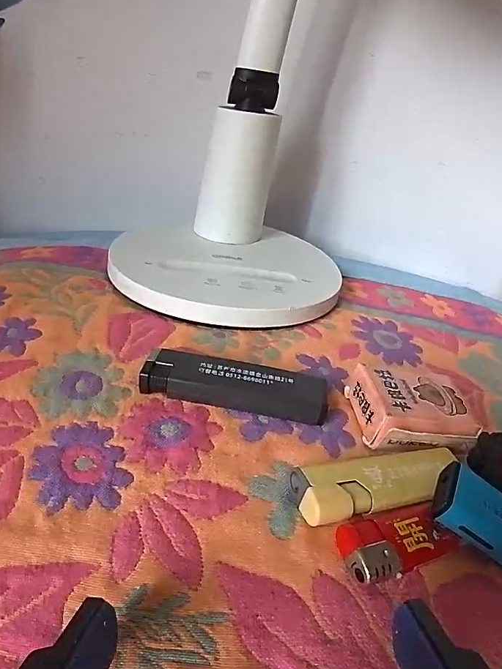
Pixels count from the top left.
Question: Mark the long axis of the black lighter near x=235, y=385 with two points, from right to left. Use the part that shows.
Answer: x=329, y=406 and x=140, y=367

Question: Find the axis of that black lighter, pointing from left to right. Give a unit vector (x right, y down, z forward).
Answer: x=0.98, y=0.21, z=-0.01

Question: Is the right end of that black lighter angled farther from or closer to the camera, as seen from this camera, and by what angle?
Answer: 1° closer

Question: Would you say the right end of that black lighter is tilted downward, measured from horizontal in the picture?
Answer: Yes

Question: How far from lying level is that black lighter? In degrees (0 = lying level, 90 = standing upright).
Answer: 0°

